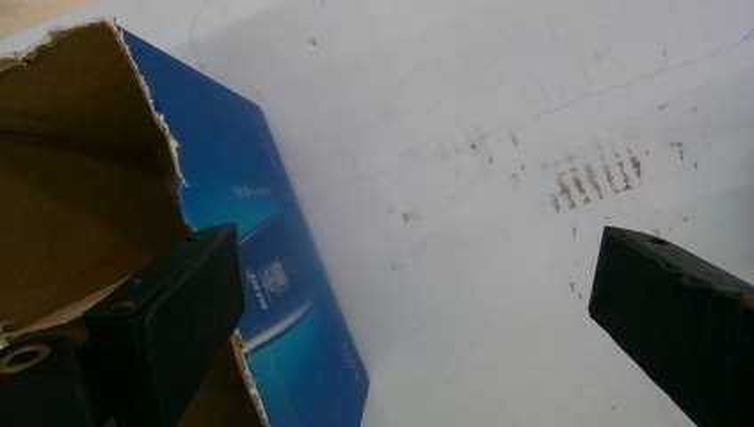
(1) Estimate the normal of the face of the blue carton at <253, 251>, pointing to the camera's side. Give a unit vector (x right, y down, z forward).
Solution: (0.94, -0.34, -0.09)
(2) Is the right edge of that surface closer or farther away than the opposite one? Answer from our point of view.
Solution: farther away
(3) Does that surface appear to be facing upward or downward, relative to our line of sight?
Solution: upward
